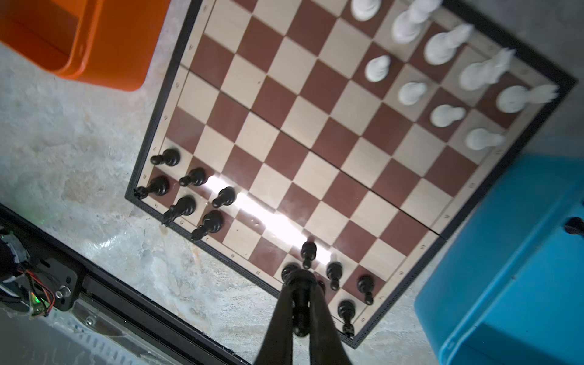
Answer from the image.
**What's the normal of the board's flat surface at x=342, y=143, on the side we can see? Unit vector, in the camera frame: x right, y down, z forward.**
(-0.16, 0.22, -0.96)

